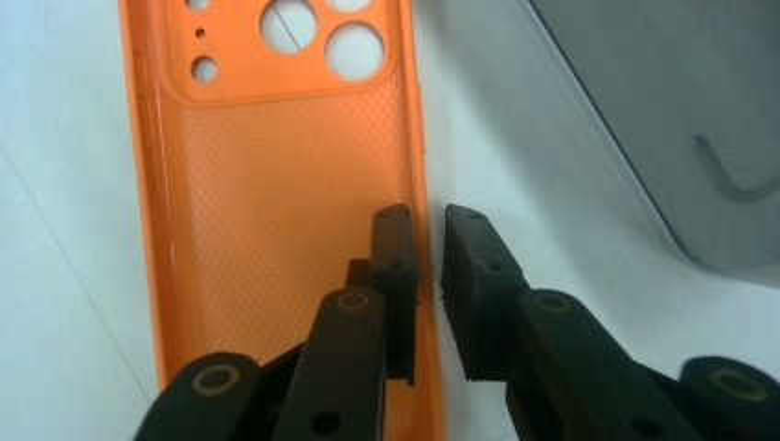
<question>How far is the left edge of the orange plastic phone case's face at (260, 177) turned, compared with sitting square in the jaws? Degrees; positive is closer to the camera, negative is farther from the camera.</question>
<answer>-1</answer>
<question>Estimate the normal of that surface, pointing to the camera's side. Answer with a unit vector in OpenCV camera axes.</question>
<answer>x=-0.01, y=0.03, z=-1.00</answer>
